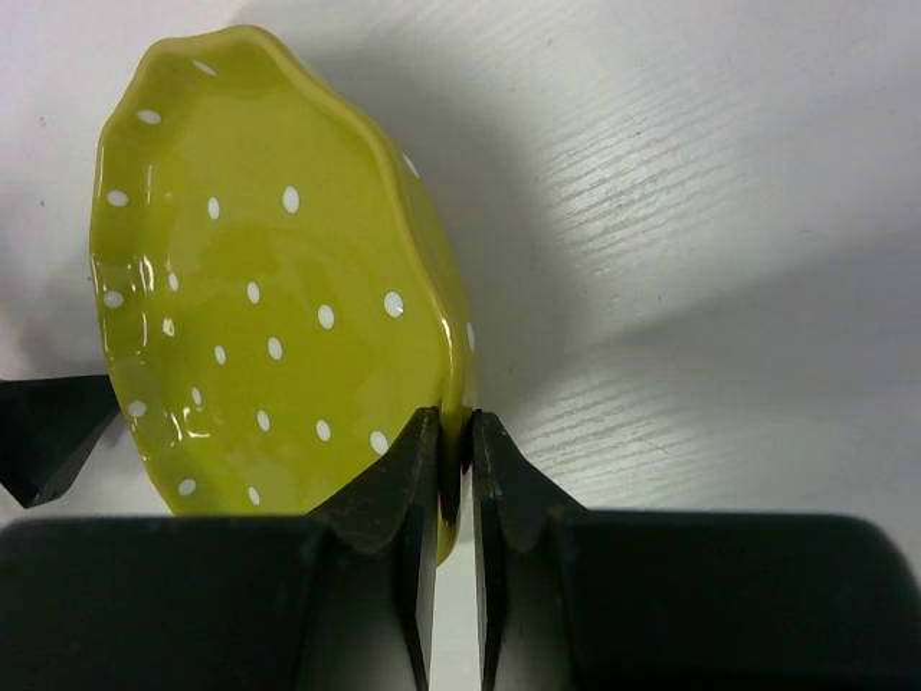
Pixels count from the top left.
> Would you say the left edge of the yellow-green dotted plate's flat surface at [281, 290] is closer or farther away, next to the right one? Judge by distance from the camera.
Farther away.
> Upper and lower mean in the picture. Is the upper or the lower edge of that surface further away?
Lower.
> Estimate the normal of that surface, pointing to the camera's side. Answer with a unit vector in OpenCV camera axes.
x=-0.51, y=0.22, z=-0.83
